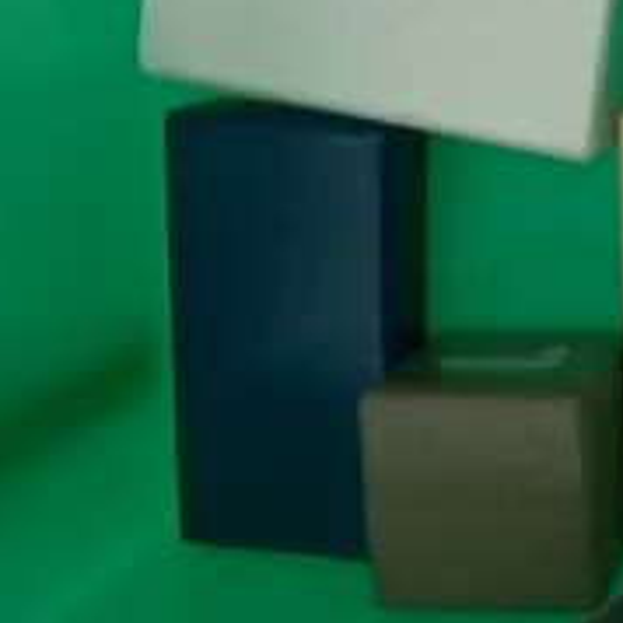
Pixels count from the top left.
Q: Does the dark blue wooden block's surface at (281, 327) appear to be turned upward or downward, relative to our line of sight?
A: Down.
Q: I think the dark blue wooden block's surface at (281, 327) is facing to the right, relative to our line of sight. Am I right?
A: No.
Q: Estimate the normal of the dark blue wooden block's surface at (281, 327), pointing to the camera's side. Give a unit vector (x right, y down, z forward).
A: (-0.43, 0.21, -0.88)
